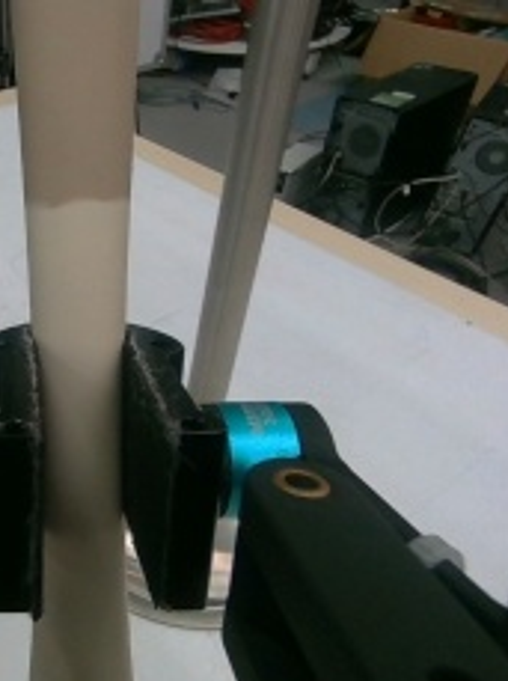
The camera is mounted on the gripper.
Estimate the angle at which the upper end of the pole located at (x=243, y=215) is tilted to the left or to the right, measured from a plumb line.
Right by 1°.
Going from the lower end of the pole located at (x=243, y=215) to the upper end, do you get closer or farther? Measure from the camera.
Closer.
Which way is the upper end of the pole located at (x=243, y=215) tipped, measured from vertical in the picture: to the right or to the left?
Right.
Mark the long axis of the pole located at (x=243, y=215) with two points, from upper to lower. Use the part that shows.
(x=289, y=0) and (x=203, y=401)
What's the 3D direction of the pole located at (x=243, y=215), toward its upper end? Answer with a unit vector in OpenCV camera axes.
(0.19, -0.78, -0.59)
